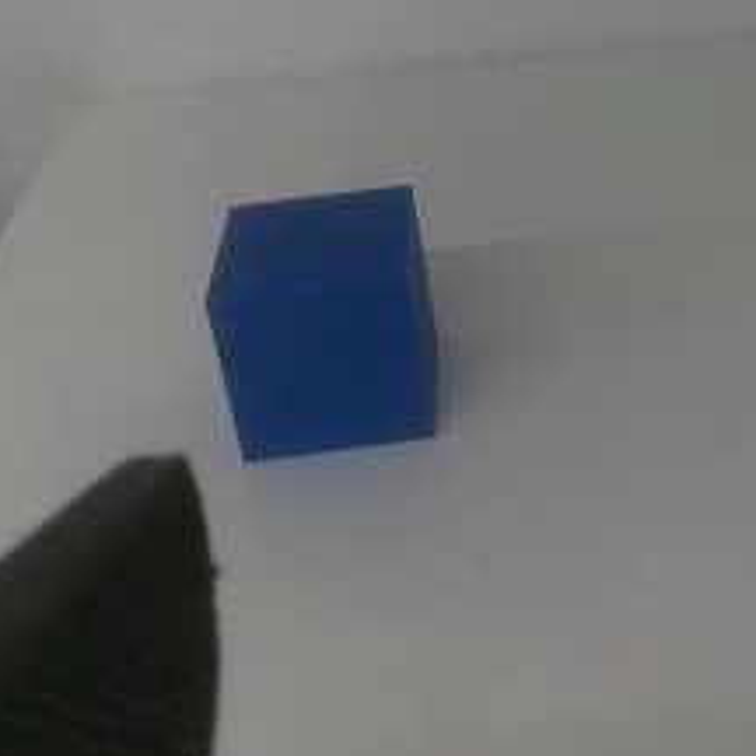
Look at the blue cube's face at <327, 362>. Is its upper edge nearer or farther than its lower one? nearer
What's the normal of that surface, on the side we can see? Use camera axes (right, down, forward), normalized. x=-0.01, y=0.59, z=-0.81
